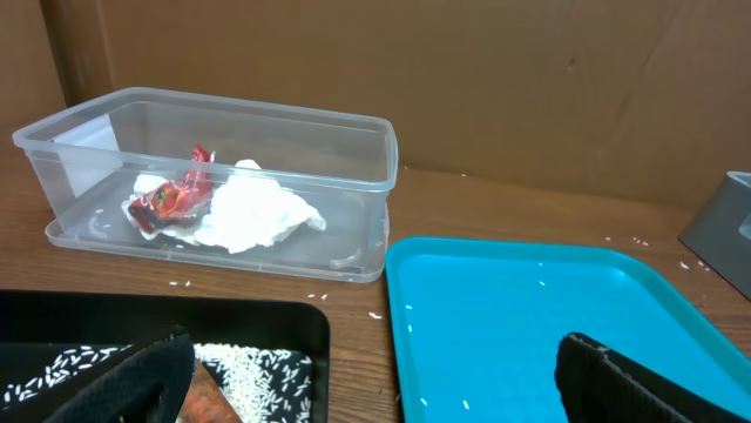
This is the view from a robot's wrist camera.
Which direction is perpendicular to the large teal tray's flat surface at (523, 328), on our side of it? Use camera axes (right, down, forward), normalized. (0.13, -0.85, -0.51)
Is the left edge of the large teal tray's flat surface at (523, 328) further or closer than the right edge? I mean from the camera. closer
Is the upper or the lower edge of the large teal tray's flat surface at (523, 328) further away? the upper edge
